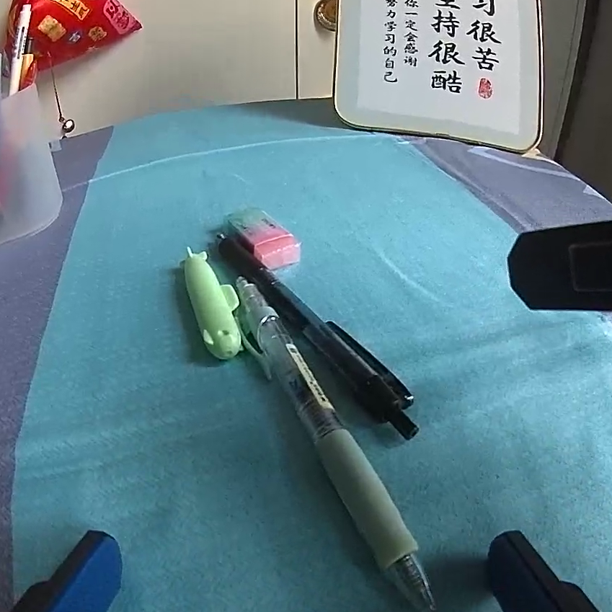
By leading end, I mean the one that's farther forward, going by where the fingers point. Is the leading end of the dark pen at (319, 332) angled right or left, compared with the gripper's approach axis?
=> Left
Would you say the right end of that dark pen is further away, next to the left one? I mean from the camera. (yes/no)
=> No
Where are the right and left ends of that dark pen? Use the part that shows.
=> (418, 431) and (216, 236)
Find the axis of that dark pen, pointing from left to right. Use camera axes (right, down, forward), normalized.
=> x=0.56, y=0.52, z=-0.65
